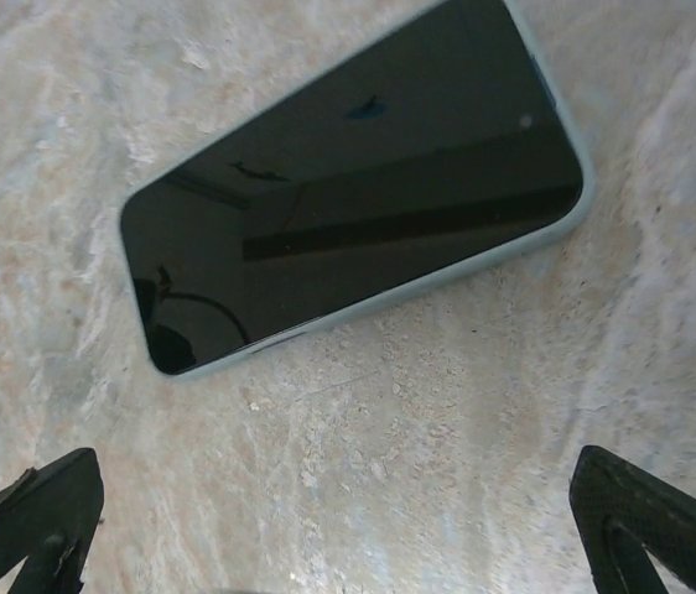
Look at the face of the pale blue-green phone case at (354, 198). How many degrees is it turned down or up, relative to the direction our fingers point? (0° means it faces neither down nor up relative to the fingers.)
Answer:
29 deg up.
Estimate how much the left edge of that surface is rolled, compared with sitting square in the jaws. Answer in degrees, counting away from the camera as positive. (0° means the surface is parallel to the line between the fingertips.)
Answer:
24
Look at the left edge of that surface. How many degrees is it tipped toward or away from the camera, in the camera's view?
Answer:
23 deg away from the camera.
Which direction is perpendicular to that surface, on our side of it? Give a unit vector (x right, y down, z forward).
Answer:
x=-0.39, y=-0.05, z=-0.92
